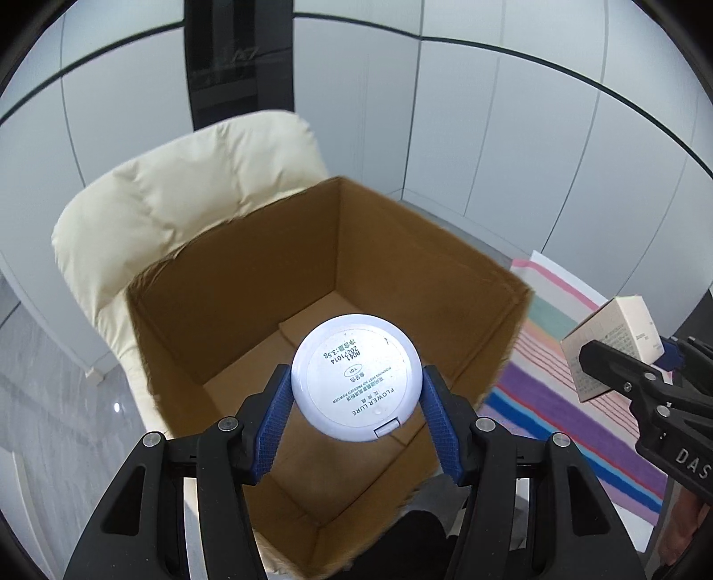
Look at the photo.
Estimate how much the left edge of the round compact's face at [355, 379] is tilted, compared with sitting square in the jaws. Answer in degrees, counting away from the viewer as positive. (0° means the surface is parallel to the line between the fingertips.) -2
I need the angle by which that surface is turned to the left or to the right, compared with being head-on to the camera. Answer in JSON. {"direction": "right", "degrees": 3}
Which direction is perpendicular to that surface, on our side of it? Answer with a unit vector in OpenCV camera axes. x=0.06, y=-0.43, z=-0.90
